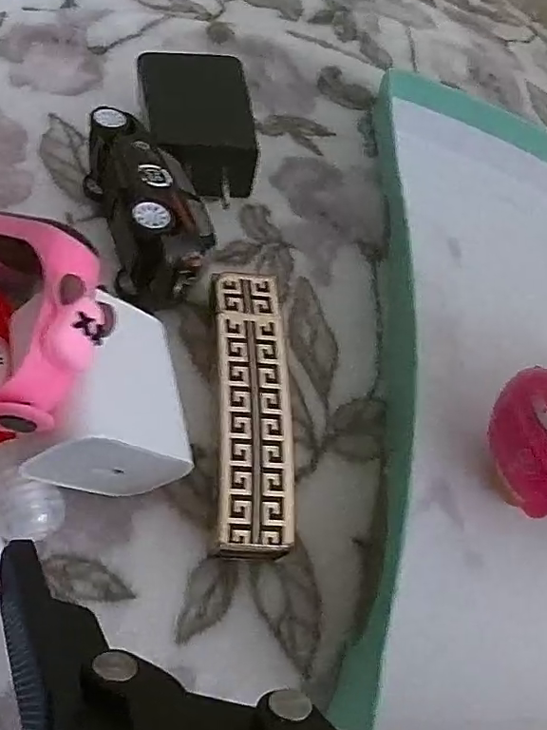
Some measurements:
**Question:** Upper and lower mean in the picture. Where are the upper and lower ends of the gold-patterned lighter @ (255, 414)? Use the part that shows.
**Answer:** (244, 270) and (254, 558)

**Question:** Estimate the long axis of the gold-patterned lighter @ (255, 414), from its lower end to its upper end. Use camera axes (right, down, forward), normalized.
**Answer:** [-0.07, -0.88, 0.47]

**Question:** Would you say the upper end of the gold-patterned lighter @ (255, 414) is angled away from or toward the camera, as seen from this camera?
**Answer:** Away.

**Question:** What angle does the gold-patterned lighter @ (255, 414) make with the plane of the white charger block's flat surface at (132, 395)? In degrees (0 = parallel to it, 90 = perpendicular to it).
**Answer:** 7 deg.

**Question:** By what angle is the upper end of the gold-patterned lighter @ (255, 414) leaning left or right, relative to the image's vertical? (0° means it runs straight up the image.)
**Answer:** Left by 2 deg.

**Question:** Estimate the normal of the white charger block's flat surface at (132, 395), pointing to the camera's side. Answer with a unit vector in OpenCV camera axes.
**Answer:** [0.84, -0.40, -0.37]

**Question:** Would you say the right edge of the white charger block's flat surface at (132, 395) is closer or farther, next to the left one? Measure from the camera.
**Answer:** Farther.

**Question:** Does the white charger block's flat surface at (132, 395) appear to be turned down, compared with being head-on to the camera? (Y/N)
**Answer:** N

